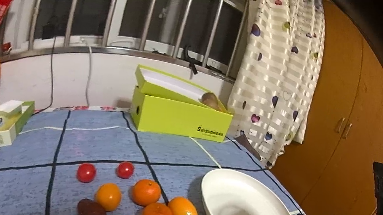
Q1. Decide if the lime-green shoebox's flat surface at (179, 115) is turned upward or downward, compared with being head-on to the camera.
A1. Down.

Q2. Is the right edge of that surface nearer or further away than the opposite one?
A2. Further away.

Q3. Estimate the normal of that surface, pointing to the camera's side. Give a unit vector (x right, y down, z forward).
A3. (0.41, 0.29, -0.87)

